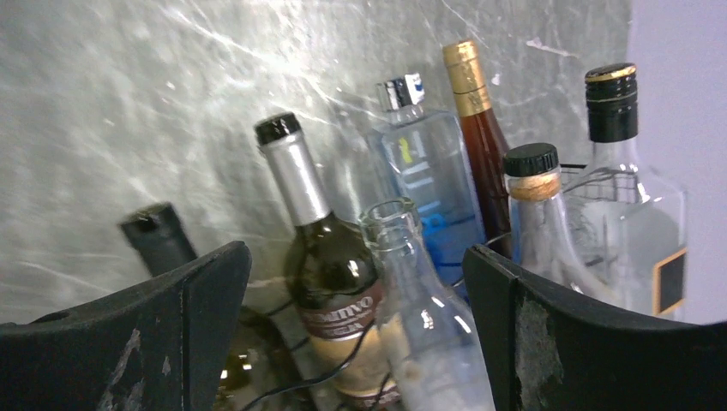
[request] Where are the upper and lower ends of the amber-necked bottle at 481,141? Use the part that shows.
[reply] 459,41 and 501,237
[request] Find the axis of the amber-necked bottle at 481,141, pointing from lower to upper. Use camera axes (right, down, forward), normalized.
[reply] [-0.28, -0.93, -0.23]
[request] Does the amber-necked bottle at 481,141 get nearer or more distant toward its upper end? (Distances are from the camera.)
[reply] nearer
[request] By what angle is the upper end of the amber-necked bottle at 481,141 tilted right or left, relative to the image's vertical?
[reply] left by 12 deg
